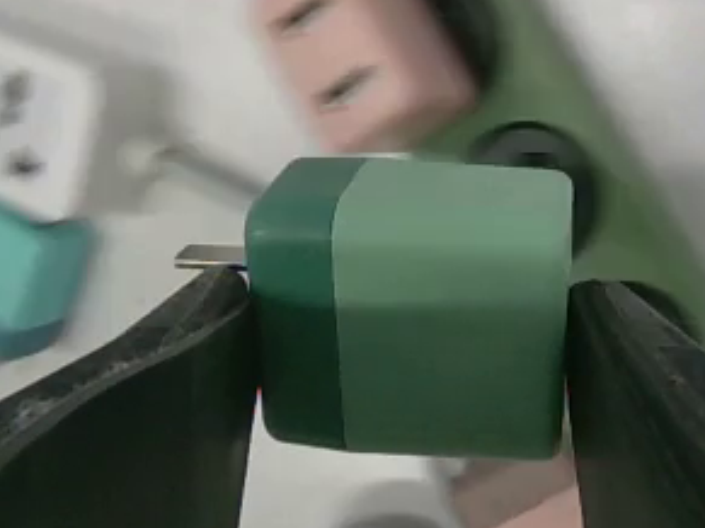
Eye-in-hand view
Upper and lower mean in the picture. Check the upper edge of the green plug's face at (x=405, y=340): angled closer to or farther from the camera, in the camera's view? Closer.
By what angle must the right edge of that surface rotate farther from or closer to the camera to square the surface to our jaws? Turn it farther from the camera by 7°.
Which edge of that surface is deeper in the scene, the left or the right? Left.
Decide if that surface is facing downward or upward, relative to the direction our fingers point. Up.
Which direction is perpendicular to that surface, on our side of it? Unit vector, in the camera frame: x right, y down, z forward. x=-0.20, y=0.35, z=-0.92
